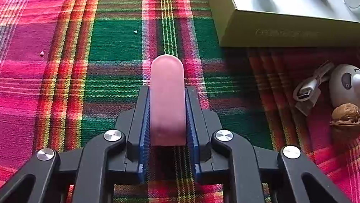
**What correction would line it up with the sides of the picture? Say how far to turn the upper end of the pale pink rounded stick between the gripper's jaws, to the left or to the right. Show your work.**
Ends: upper column 167, row 54; lower column 167, row 146
Result: 0 degrees.

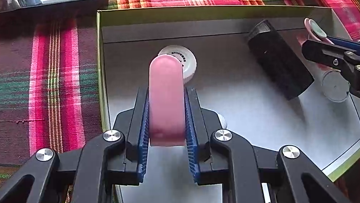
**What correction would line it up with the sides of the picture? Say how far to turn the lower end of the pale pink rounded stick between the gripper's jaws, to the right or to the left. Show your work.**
Ends: lower column 167, row 146; upper column 165, row 54
Result: Turn it 1 degree to the left.

